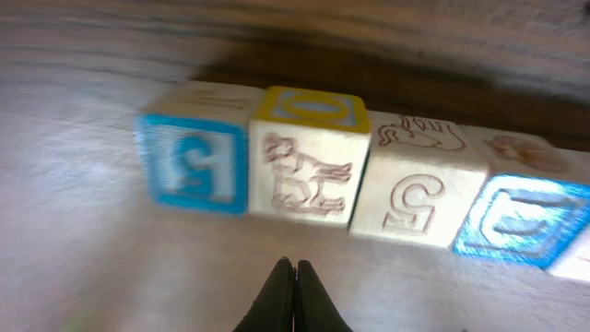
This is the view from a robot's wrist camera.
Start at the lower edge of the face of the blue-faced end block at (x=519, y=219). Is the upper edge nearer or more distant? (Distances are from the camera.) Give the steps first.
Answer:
Normal (right, down, forward): [-0.11, 0.53, -0.84]
Result: nearer
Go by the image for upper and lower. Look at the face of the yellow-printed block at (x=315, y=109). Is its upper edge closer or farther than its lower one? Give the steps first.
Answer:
Normal (right, down, forward): [0.08, -0.82, -0.57]
Result: farther
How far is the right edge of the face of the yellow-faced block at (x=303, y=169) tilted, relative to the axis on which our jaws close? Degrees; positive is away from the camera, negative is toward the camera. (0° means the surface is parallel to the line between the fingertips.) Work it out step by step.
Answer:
Normal (right, down, forward): [-0.12, 0.53, -0.84]
Line between the fingertips: [1.00, 0.01, 0.00]
Result: -7
